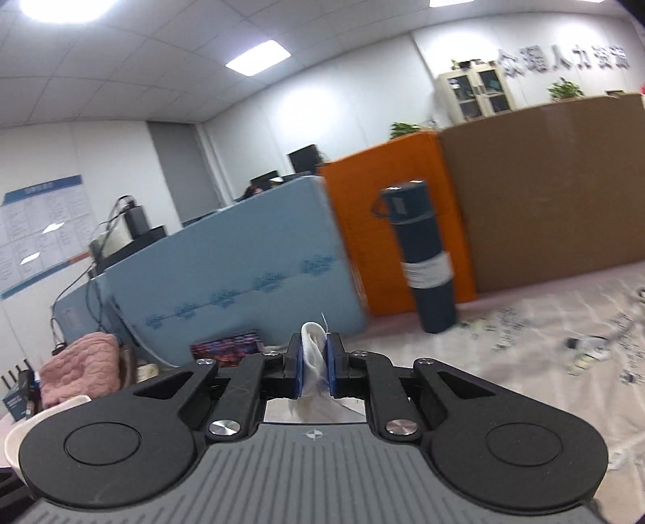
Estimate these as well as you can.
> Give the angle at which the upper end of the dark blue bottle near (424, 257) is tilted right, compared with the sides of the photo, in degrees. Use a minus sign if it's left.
-15
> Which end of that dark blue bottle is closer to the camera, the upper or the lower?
the upper end
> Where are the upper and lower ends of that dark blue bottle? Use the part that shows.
(401, 183) and (442, 331)
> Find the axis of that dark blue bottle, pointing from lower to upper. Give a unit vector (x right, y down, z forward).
x=-0.35, y=-0.91, z=-0.23
